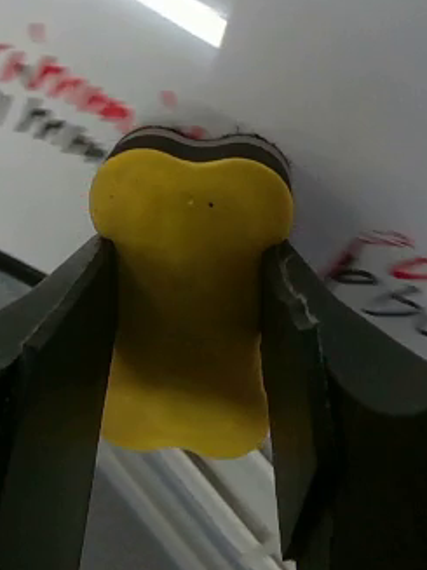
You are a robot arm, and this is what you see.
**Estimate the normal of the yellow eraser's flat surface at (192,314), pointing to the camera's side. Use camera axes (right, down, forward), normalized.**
(-0.08, 0.48, -0.87)

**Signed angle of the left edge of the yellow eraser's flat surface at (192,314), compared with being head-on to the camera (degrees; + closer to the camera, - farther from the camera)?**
-7

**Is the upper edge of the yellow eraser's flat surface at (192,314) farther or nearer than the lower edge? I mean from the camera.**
nearer

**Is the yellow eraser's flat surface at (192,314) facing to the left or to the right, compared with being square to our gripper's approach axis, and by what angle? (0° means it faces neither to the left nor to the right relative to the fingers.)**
4° left

